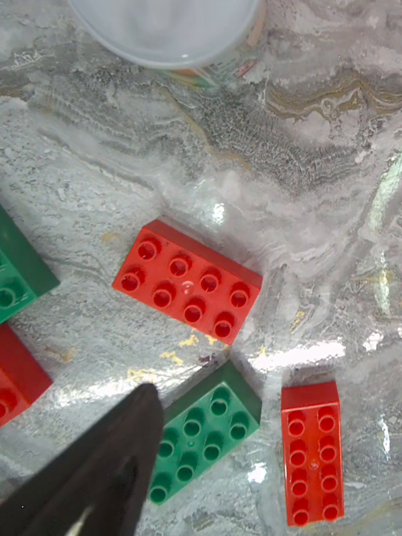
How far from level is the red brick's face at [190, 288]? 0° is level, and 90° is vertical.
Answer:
1 degree.
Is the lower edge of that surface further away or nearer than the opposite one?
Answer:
Further away.
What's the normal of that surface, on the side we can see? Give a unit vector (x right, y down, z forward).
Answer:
(-0.21, 0.29, -0.94)
